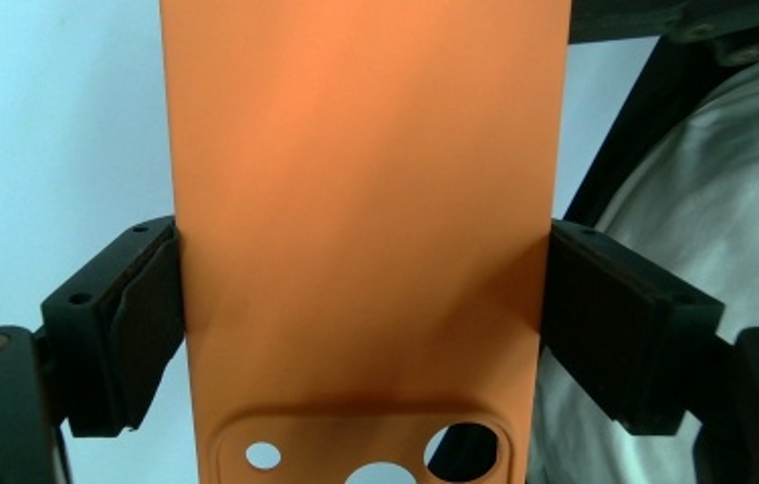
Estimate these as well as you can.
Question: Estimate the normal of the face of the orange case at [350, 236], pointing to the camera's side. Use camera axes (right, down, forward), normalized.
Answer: x=0.12, y=0.21, z=-0.97

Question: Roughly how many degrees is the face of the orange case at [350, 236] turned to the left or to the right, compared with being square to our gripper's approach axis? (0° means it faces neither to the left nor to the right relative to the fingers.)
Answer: to the right by 1 degree

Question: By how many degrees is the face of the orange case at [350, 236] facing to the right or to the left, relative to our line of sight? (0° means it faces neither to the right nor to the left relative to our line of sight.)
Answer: to the right by 3 degrees

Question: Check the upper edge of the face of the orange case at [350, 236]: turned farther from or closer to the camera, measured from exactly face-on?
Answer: closer to the camera

